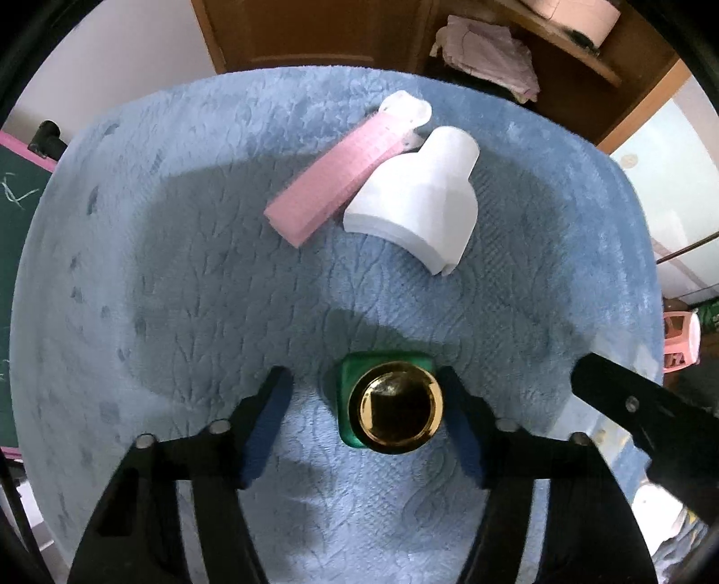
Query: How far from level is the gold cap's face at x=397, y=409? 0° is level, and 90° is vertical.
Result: 1°
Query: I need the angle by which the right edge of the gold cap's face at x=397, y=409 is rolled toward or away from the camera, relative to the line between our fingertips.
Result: 0°
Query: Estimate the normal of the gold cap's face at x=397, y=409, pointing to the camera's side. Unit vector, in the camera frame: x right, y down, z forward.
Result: (0.02, -0.22, -0.98)
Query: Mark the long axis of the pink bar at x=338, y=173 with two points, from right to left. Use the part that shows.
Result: x=403, y=118 and x=278, y=233
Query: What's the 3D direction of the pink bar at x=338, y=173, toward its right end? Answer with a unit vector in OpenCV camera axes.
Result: (0.65, -0.75, 0.12)
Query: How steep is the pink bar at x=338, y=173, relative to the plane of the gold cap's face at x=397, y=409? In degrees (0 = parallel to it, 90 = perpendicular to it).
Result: 3°
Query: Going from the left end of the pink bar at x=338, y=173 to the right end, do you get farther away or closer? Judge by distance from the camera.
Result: Farther away
